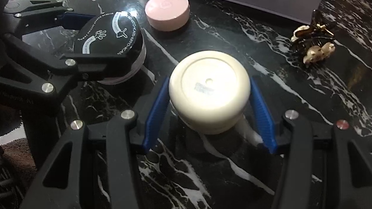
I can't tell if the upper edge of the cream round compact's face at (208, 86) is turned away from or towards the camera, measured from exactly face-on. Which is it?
away from the camera

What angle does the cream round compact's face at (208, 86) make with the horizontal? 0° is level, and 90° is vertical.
3°

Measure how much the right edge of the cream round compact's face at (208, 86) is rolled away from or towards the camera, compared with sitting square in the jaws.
towards the camera by 4°

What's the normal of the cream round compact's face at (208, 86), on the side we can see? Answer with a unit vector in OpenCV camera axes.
x=-0.18, y=-0.32, z=-0.93

